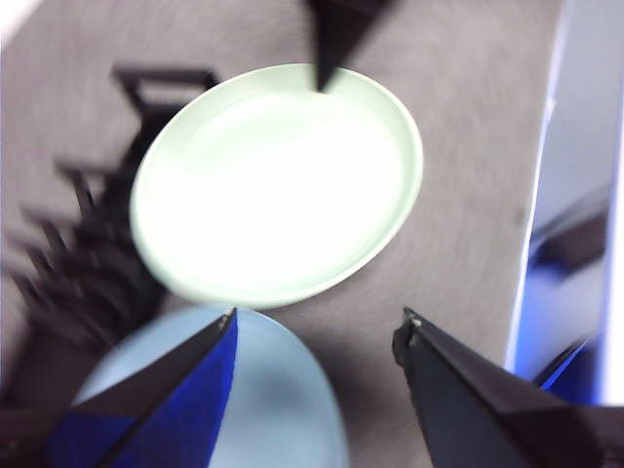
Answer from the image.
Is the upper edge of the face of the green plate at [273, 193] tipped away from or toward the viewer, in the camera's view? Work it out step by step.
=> Normal (right, down, forward): (0.02, -0.26, -0.97)
Result: away
